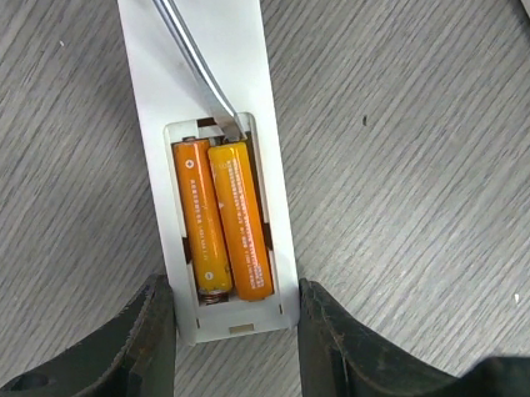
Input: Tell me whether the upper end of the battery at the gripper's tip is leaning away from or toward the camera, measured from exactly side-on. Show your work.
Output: Ends: upper (224, 144); lower (259, 300)
Axis, lower to upper (right, down, forward): [-0.20, -0.97, -0.16]
Result: toward the camera
